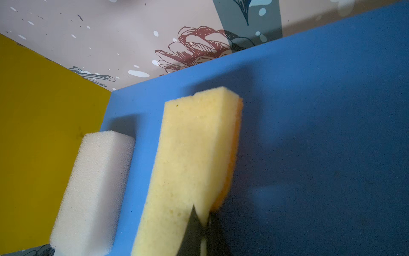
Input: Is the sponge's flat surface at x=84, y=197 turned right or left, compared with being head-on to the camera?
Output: left
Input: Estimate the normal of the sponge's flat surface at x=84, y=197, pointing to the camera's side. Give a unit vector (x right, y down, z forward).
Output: [-0.46, -0.29, -0.84]
